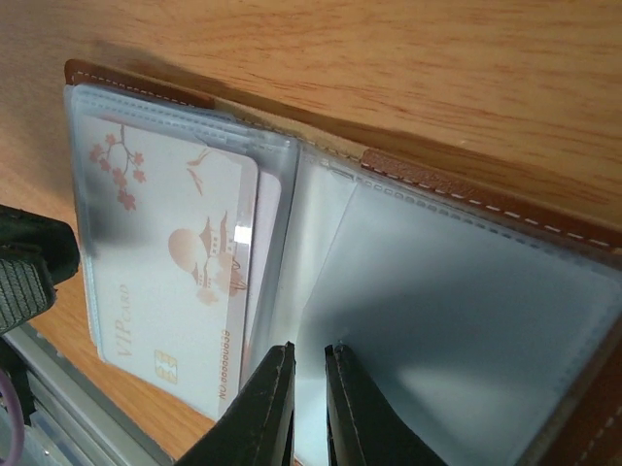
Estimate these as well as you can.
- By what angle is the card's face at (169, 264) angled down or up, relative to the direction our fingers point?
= 6° up
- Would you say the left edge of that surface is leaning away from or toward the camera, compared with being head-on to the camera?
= away
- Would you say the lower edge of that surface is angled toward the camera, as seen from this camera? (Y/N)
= N
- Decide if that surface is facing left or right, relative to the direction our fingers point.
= left
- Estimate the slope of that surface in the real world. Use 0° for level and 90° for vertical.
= 7°
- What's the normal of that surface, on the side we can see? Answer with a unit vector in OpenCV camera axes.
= x=-0.45, y=0.31, z=-0.84
